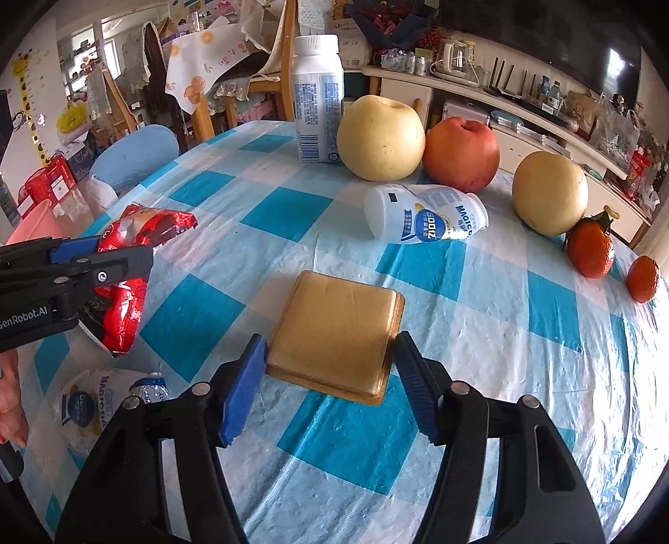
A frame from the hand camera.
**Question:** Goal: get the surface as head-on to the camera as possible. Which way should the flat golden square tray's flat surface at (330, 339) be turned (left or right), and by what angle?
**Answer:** turn it 4 degrees right

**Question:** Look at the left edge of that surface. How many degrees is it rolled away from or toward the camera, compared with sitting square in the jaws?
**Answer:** 4 degrees away

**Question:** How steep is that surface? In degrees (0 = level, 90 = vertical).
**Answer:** 5 degrees

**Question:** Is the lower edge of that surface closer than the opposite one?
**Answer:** yes

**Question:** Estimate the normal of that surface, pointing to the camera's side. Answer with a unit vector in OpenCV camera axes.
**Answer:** [-0.06, -0.57, -0.82]

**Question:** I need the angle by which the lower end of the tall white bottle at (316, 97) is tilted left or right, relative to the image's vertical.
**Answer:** 1 degree left

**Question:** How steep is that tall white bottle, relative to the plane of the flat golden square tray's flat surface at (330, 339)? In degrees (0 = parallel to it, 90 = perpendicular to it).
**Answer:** 81 degrees

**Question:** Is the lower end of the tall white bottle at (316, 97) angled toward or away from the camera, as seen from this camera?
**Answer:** away

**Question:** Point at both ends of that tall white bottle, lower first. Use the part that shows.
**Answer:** (316, 162) and (317, 34)

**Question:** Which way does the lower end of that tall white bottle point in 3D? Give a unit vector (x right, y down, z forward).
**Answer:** [-0.04, 0.67, 0.74]

